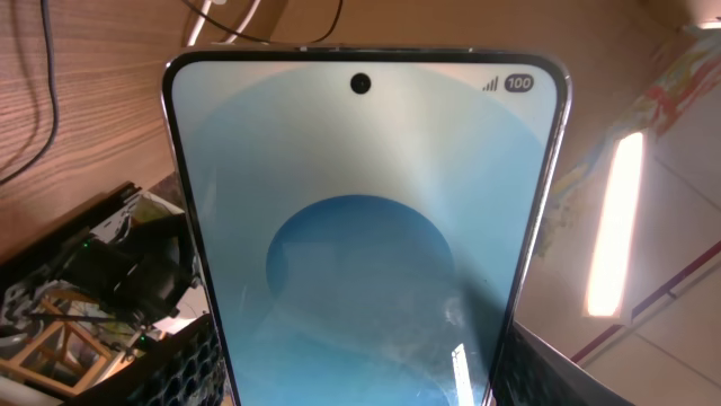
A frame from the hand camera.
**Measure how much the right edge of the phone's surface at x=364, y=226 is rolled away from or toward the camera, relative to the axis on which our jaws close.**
toward the camera by 1°

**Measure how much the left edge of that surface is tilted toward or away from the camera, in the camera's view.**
away from the camera by 1°

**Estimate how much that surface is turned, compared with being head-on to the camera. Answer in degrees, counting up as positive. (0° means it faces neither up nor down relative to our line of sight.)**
-28

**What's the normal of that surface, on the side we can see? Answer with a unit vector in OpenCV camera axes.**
(-0.02, 0.42, -0.91)

